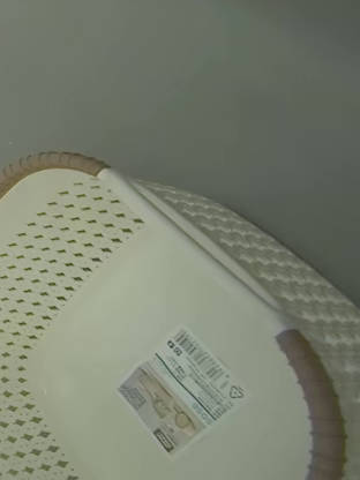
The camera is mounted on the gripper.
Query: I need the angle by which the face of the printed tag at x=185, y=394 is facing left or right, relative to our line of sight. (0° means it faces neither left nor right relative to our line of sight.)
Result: left by 31°
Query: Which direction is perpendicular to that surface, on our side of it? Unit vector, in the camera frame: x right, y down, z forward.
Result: [-0.50, 0.06, -0.87]
